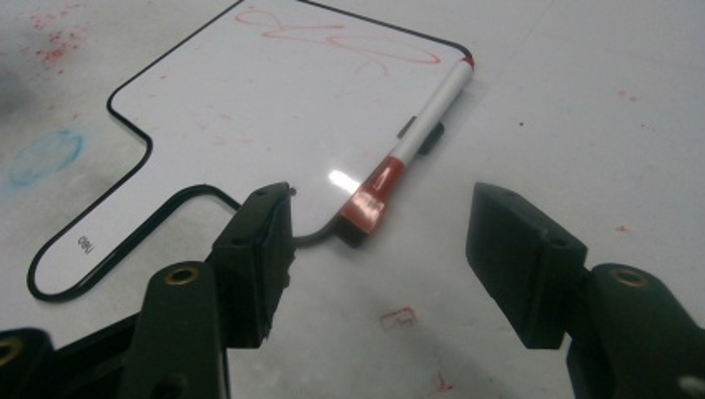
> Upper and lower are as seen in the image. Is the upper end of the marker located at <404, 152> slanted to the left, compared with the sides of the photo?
No.
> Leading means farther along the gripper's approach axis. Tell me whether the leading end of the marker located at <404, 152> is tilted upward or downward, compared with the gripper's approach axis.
Upward.
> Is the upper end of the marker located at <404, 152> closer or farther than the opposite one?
Farther.
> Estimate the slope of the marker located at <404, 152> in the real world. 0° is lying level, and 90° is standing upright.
3°.
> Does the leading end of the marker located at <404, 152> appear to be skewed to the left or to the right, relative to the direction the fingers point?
To the right.
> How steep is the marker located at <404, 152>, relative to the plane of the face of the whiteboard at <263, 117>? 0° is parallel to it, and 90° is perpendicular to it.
3°.
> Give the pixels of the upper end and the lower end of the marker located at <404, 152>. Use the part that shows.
<472, 58> and <342, 238>
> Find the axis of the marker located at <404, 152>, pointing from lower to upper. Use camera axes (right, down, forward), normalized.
x=0.55, y=-0.72, z=0.42
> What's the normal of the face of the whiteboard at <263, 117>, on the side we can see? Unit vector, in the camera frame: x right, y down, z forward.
x=-0.16, y=-0.53, z=-0.83
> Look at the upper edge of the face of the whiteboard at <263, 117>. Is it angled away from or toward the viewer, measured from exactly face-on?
Away from the viewer.
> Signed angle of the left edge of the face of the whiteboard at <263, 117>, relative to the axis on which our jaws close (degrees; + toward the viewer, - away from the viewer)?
-10
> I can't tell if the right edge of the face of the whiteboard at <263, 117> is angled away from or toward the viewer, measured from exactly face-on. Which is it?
Toward the viewer.
